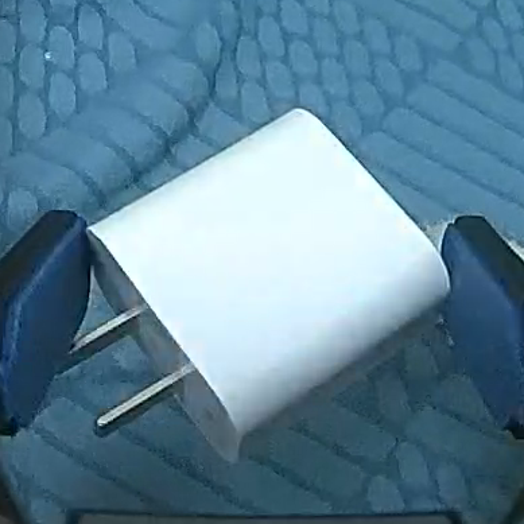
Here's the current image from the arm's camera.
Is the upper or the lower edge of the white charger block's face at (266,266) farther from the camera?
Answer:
Upper
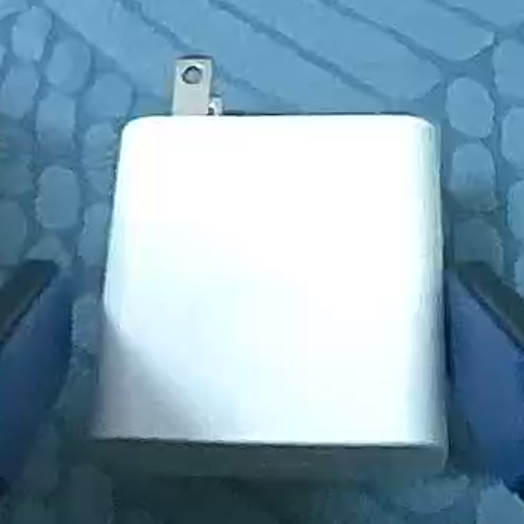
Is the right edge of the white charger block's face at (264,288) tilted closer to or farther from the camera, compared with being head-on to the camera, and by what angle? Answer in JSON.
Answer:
{"direction": "closer", "degrees": 4}
